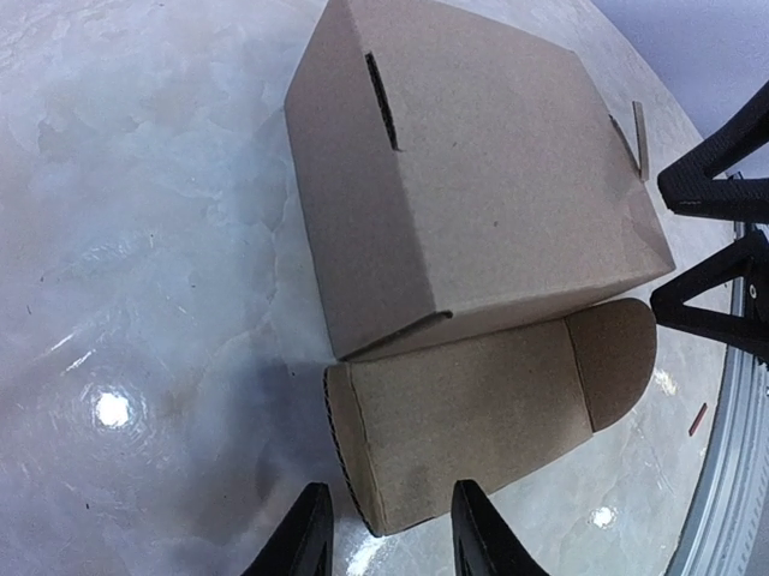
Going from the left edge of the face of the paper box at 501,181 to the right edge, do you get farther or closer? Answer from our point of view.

Farther.

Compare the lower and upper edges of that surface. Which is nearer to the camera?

The lower edge.

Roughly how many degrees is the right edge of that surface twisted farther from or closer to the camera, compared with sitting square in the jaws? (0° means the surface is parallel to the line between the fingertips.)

25° farther from the camera.

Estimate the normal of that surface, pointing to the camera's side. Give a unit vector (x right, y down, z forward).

(0.40, -0.28, -0.87)

